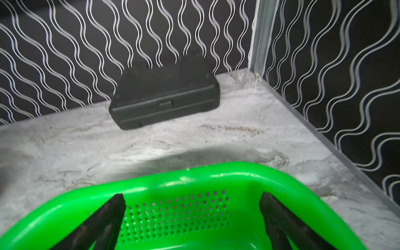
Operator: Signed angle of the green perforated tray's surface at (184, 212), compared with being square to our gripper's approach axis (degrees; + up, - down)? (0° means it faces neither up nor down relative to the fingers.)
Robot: -1
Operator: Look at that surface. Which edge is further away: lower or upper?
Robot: lower
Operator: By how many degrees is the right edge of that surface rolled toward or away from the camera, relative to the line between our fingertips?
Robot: 3° away
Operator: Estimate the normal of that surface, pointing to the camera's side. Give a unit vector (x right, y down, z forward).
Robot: x=0.08, y=0.47, z=-0.88
